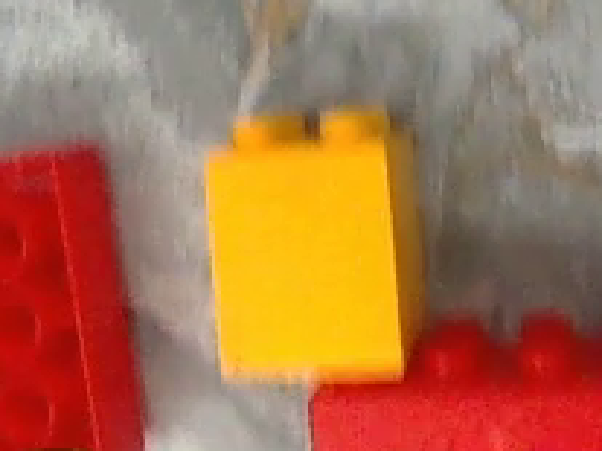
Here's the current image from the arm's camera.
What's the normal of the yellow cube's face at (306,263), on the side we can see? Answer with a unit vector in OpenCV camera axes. (-0.23, 0.15, -0.96)
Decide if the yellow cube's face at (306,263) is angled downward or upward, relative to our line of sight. down
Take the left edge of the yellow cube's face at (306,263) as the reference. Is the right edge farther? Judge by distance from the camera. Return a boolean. false
